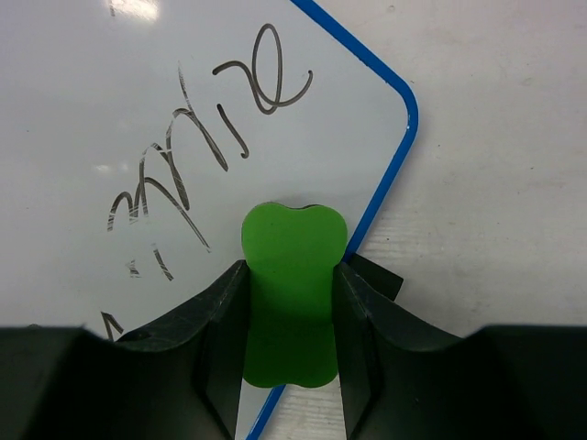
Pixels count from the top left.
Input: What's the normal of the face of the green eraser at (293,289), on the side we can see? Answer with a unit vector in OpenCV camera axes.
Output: (0.06, -0.01, -1.00)
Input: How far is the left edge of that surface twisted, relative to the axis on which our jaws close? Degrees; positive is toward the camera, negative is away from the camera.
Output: 3
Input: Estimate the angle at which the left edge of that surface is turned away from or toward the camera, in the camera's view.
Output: Toward by 4°
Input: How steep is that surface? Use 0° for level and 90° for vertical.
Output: 19°
